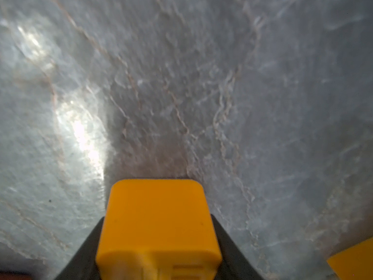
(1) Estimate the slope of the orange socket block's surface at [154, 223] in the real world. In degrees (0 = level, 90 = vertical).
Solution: 83 degrees.
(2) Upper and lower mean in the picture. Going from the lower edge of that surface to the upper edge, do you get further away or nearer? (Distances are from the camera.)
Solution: Further away.
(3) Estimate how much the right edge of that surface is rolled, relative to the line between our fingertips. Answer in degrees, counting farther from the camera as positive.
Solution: 3
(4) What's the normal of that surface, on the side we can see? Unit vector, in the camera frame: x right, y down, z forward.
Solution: [0.17, -0.75, -0.64]
